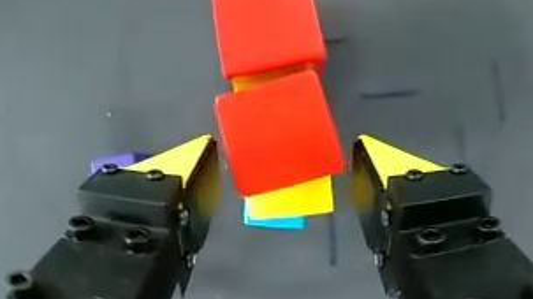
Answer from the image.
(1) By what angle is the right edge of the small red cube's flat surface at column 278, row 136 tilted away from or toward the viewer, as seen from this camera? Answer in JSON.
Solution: {"direction": "toward", "degrees": 5}
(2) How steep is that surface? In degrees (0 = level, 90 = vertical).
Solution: 2 deg
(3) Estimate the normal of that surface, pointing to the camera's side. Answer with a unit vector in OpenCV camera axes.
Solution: (-0.12, 0.02, -0.99)
